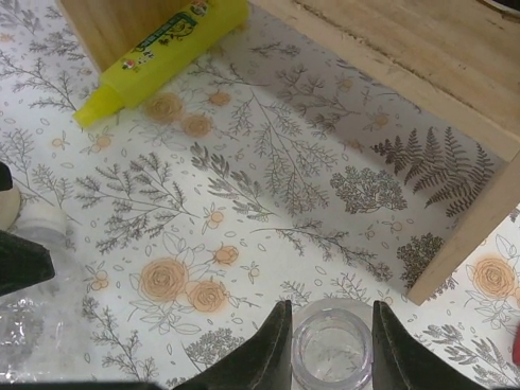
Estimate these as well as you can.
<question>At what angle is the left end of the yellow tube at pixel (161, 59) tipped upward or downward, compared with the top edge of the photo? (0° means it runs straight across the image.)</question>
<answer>Downward by 35°</answer>
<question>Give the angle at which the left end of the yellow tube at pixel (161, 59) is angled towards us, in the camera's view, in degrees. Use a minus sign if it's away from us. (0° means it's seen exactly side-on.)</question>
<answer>15</answer>
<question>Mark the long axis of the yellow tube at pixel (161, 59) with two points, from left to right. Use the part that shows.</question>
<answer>(74, 119) and (246, 0)</answer>
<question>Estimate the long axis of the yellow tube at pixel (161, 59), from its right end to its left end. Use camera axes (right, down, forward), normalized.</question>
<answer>(-0.73, 0.64, -0.23)</answer>
